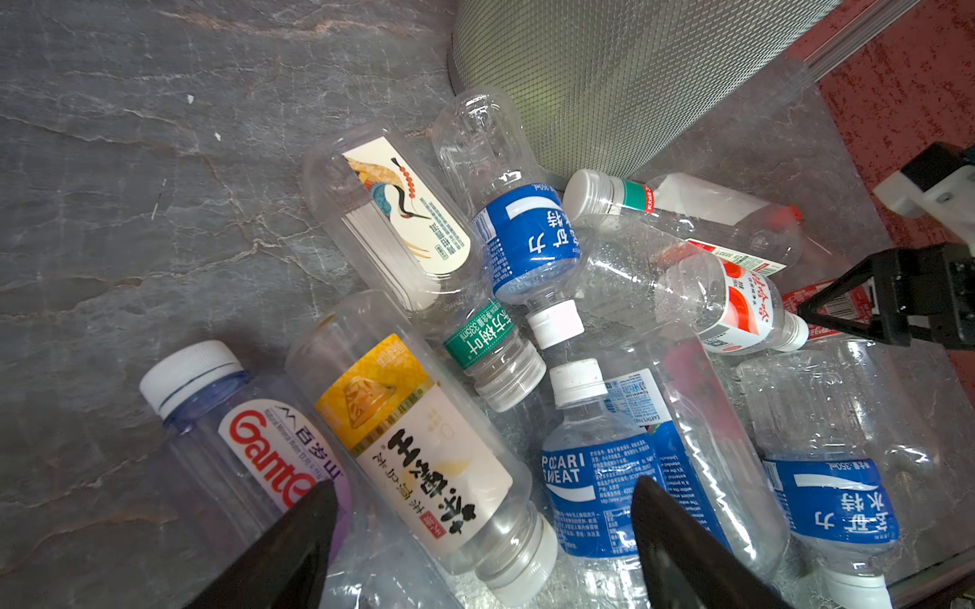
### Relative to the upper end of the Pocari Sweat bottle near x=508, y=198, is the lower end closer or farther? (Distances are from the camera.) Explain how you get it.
Ends: lower x=550, y=292; upper x=461, y=93
Axis, upper to lower (right, down, forward): [0.38, 0.90, -0.22]
Result: Closer

